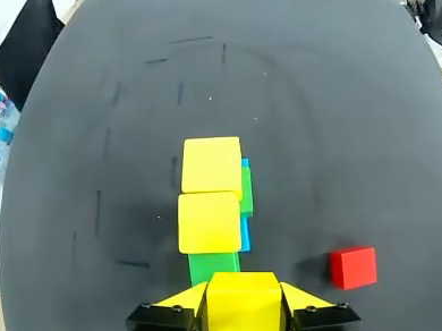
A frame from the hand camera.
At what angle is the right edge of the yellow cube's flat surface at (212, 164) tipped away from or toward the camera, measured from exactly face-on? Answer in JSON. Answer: {"direction": "toward", "degrees": 8}
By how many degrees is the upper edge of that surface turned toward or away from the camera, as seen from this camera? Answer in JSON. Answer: {"direction": "away", "degrees": 19}
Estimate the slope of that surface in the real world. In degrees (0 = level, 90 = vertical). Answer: 1 degree
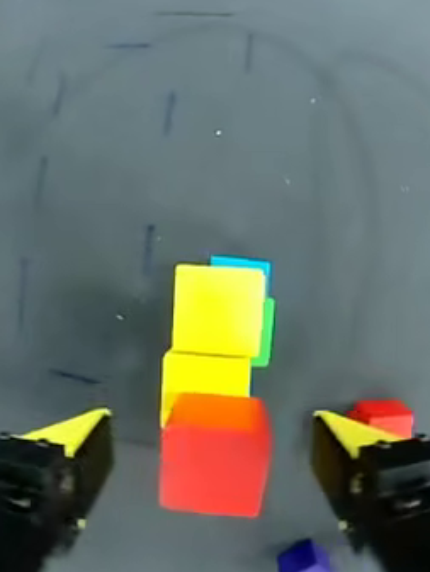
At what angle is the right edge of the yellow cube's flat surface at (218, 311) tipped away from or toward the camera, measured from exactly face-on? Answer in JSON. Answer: {"direction": "toward", "degrees": 2}
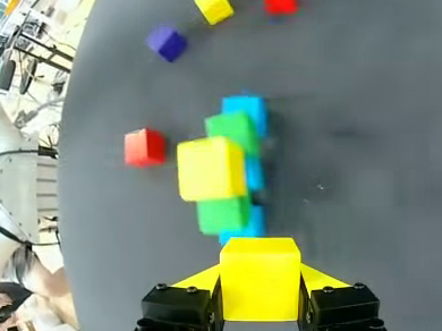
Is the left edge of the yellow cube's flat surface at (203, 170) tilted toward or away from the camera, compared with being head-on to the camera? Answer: away
